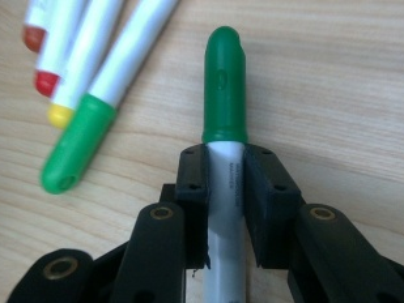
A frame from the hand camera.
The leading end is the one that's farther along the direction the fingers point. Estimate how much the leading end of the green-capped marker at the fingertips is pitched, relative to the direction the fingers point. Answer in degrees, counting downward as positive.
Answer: -67
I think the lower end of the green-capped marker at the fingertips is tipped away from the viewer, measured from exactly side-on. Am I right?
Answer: nope
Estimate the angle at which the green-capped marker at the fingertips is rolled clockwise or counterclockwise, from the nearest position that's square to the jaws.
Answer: CW by 2 deg
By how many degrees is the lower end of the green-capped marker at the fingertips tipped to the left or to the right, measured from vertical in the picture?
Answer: left by 1 deg
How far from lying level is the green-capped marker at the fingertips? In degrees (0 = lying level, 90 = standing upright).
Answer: 6 deg
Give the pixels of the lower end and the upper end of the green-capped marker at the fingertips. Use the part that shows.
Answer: (223, 143) and (225, 26)
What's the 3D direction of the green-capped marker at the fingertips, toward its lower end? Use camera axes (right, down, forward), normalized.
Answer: (-0.03, 0.99, -0.10)
